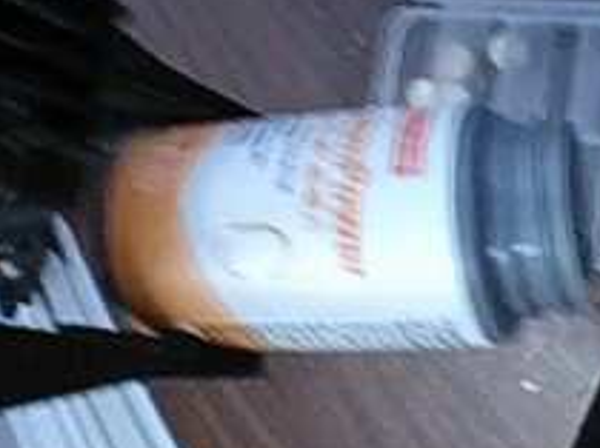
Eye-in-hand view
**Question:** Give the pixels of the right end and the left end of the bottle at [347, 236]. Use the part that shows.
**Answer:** [590, 222] and [104, 236]

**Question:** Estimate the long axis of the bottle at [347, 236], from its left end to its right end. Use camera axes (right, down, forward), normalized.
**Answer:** x=0.93, y=-0.04, z=-0.37

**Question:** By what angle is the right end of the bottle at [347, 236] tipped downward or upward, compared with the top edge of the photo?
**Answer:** Upward by 2°.

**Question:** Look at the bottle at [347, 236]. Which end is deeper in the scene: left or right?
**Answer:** The left end.

